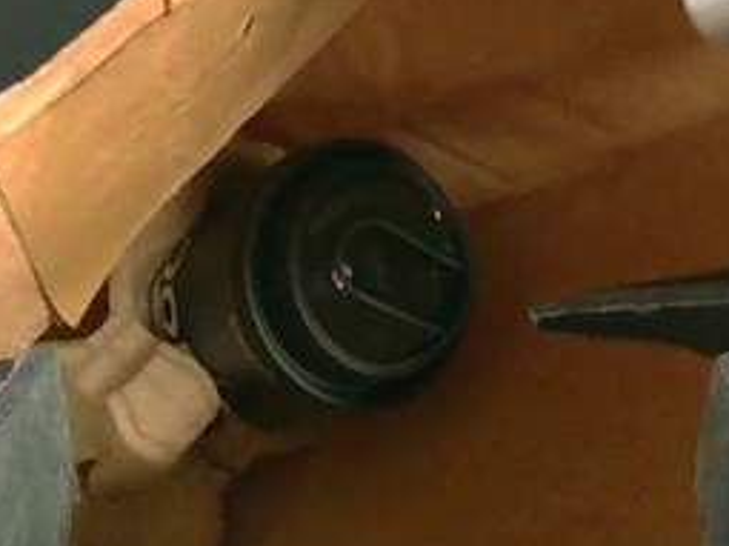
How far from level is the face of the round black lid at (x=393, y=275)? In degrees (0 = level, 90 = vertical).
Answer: 15 degrees
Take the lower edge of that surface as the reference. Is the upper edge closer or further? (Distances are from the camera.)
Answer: further
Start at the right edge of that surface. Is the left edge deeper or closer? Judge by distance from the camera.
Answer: closer
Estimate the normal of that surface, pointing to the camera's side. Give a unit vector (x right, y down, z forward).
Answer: x=0.37, y=-0.23, z=-0.90
